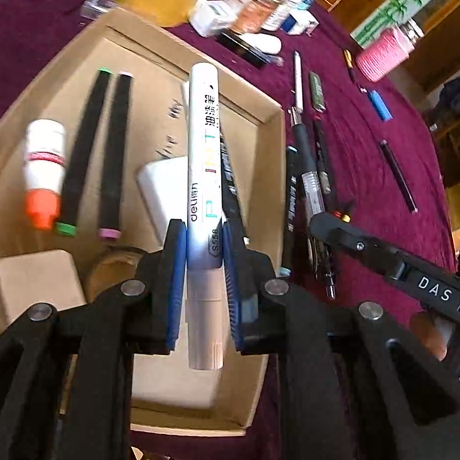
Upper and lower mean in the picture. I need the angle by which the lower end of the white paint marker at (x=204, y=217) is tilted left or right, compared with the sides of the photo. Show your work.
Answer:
Ends: lower (x=204, y=370); upper (x=204, y=63)
Result: 0 degrees.
